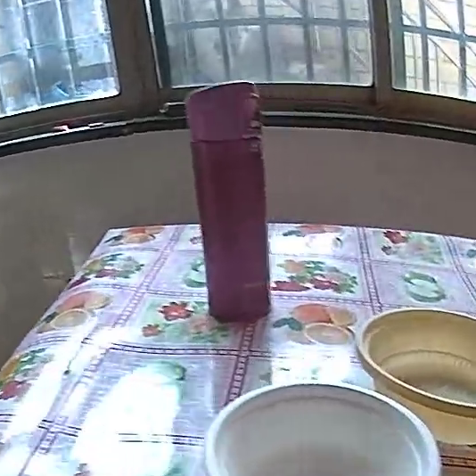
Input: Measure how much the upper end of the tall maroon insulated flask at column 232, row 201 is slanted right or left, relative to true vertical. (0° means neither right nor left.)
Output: 1° left
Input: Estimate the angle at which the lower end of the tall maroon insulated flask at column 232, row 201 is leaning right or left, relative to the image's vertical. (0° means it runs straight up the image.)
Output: 5° right
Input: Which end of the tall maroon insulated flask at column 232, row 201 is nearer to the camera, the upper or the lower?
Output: Upper
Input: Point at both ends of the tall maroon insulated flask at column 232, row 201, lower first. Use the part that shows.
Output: column 240, row 321 and column 220, row 82
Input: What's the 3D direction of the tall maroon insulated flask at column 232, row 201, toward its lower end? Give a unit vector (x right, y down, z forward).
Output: x=0.05, y=0.94, z=0.32
